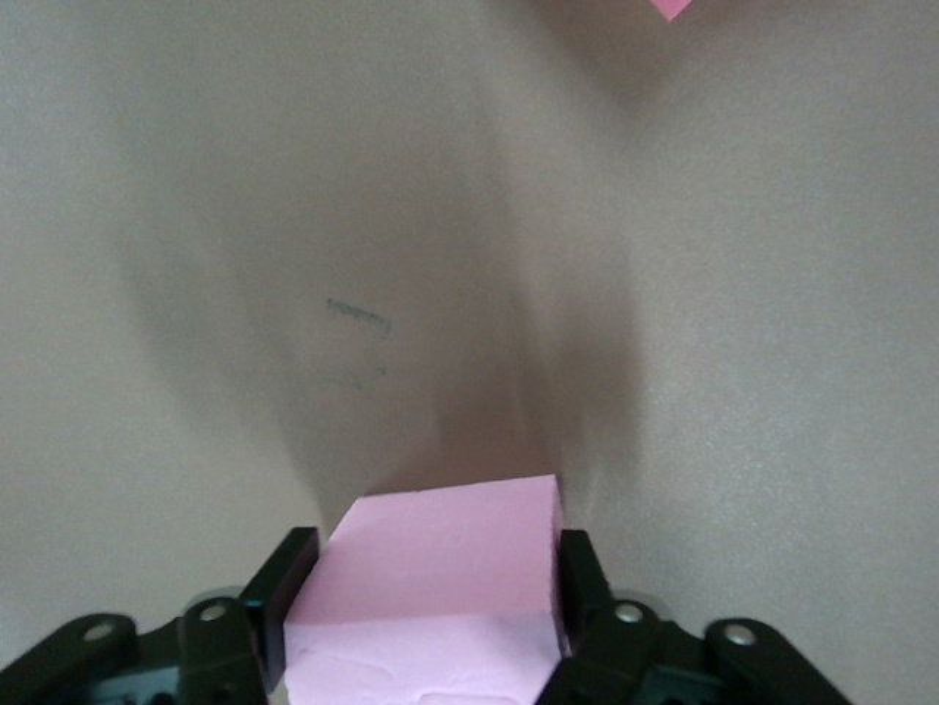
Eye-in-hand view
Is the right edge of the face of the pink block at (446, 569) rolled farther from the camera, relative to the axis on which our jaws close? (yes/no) no
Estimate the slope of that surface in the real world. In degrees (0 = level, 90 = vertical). 90°
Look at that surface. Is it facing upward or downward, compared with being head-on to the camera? up
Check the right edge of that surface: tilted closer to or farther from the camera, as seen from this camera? closer
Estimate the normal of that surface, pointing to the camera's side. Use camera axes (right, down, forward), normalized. [-0.18, -0.96, -0.22]
